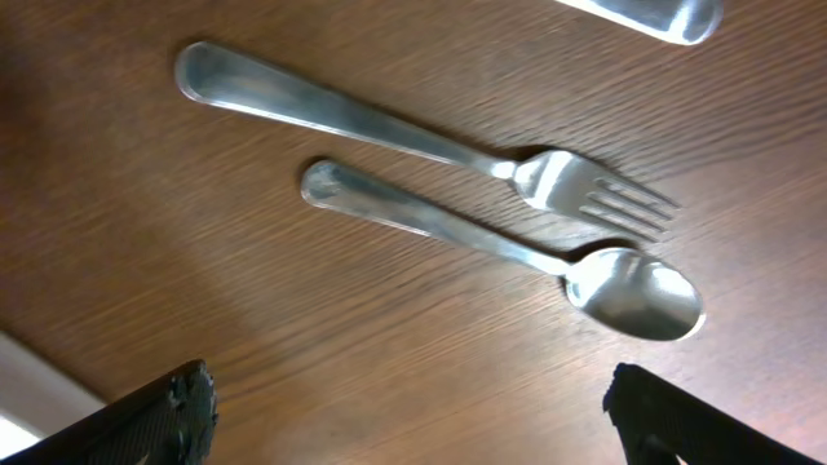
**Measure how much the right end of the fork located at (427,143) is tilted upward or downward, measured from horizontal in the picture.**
17° downward

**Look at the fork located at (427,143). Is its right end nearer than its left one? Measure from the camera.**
no

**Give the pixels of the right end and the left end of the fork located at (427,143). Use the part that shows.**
(671,220) and (175,65)

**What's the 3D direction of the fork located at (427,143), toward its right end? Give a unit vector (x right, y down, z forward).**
x=0.93, y=0.23, z=0.30

